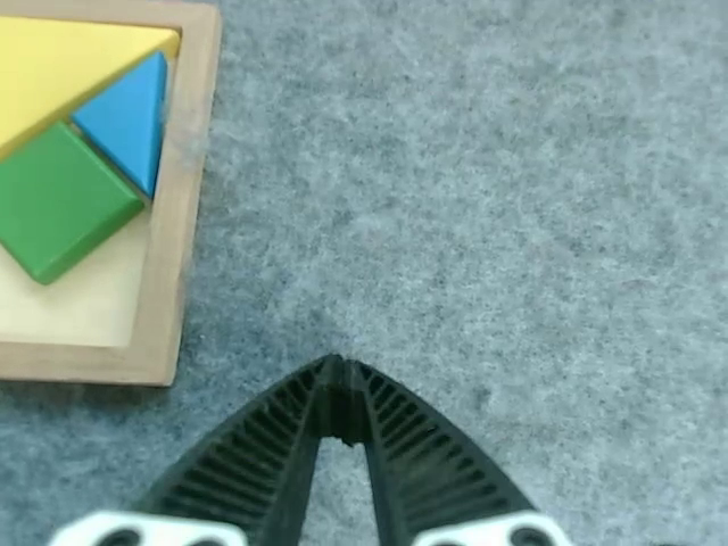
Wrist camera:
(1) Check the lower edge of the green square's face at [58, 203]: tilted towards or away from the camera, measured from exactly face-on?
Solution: Towards
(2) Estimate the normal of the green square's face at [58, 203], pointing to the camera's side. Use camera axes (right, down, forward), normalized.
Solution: [0.04, -0.27, -0.96]
